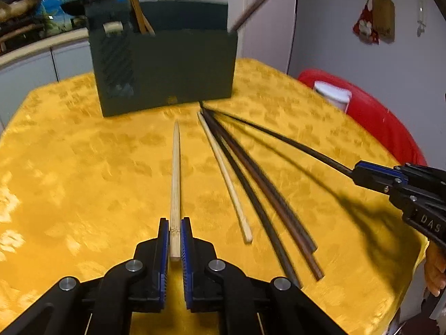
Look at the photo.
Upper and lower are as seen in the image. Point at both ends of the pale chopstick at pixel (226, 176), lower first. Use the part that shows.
(250, 242) and (199, 111)
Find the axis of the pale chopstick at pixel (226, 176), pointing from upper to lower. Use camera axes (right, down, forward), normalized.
x=0.27, y=0.66, z=-0.70
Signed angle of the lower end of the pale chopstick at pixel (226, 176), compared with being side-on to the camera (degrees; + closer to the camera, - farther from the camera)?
48
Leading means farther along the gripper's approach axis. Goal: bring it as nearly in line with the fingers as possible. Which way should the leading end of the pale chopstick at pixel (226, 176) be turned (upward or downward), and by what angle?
Turn it downward by 28°.
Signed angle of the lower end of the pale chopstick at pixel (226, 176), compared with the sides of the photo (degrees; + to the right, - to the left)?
21
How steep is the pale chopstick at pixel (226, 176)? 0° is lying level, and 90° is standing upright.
1°.
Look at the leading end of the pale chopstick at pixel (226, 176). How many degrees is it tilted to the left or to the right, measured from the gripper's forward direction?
To the left by 6°.
